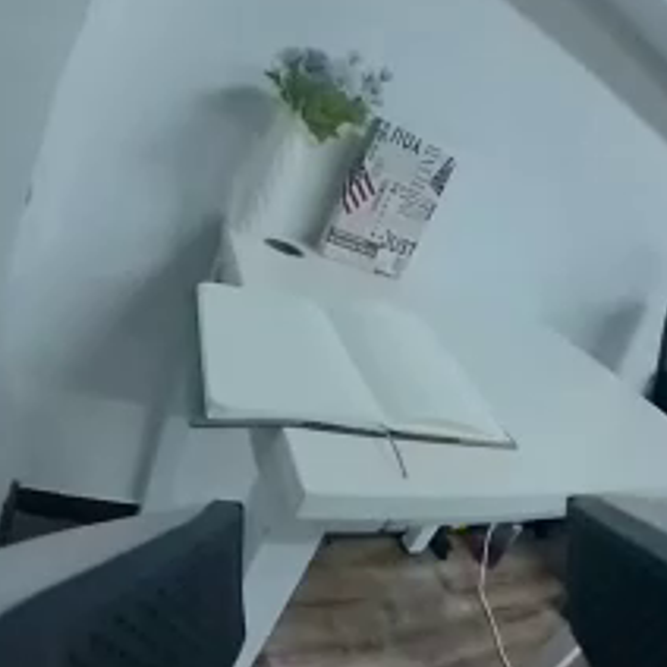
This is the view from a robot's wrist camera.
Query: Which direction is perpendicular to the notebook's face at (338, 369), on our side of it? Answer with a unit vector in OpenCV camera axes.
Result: (0.35, -0.86, -0.38)
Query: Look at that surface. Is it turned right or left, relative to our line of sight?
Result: Right.
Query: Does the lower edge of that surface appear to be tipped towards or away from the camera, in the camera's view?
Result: Towards.
